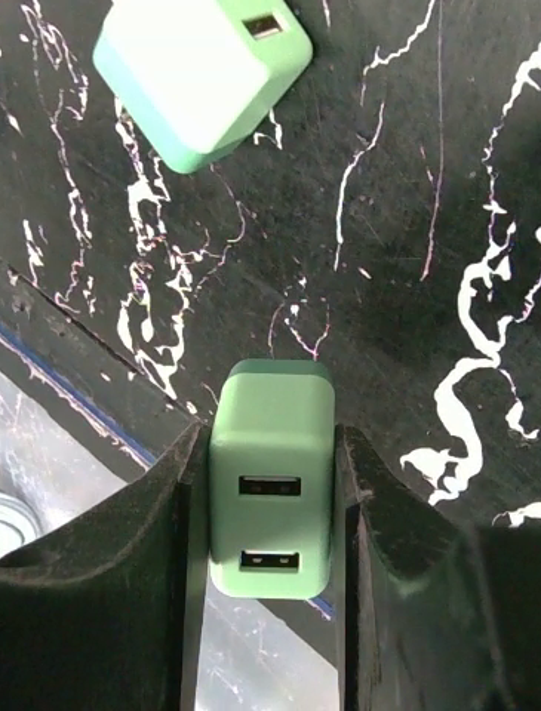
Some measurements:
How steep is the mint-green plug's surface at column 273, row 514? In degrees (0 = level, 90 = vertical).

41 deg

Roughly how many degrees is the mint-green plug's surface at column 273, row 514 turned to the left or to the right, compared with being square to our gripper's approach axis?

left by 7 deg

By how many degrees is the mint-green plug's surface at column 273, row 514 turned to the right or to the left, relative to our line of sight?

left by 8 deg

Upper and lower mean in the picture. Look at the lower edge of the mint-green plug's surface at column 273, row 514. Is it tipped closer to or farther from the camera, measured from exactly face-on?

farther

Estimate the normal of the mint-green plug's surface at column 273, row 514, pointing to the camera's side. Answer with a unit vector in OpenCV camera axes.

[-0.14, 0.23, -0.96]

